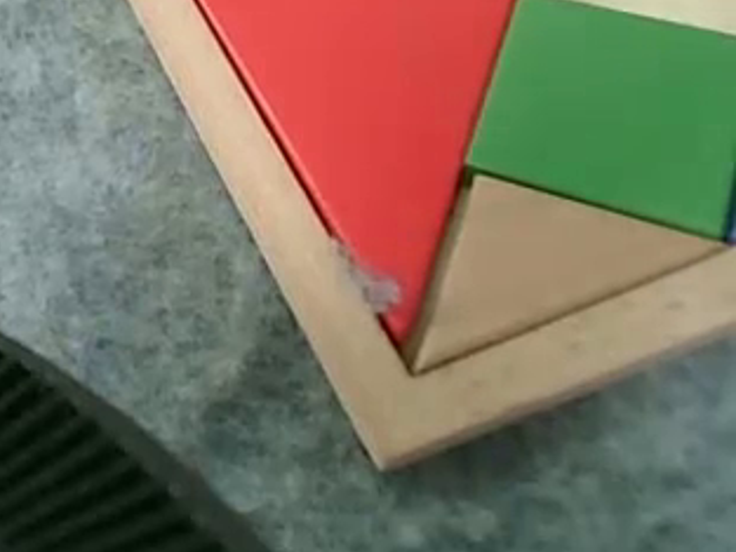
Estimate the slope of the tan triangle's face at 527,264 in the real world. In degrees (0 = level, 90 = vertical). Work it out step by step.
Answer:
Normal (right, down, forward): (0.03, -0.32, -0.95)
Up: (0.02, -0.35, -0.94)
Result: 2 deg
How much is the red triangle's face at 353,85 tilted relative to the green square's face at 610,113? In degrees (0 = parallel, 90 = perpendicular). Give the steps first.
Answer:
Normal (right, down, forward): (0.03, -0.35, -0.94)
Other normal: (0.04, -0.34, -0.94)
Result: 1 deg
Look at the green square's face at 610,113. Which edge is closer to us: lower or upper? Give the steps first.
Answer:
Normal (right, down, forward): (0.04, -0.34, -0.94)
Result: lower
